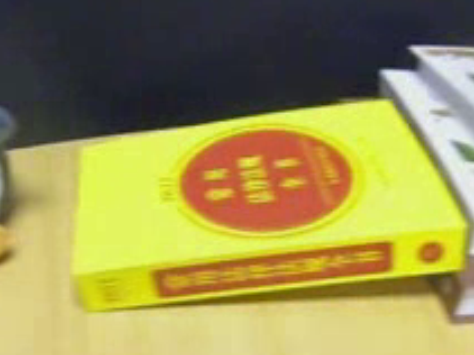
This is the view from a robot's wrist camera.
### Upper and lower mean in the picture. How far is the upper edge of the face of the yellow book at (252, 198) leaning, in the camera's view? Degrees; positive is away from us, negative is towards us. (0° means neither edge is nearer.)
52

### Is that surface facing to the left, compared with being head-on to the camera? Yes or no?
Yes.

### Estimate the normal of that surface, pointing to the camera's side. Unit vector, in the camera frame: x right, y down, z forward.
[-0.16, -0.80, -0.58]

